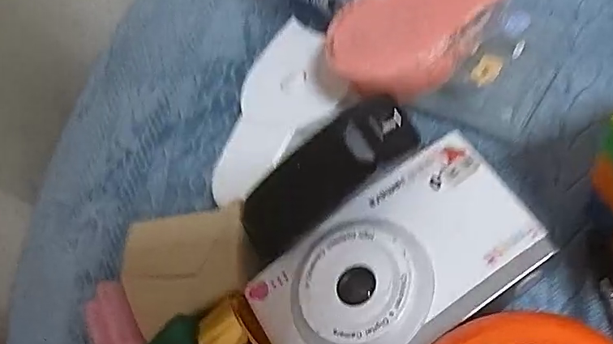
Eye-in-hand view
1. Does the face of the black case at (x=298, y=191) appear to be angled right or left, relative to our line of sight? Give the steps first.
Normal (right, down, forward): x=-0.48, y=0.25, z=-0.84
Result: left
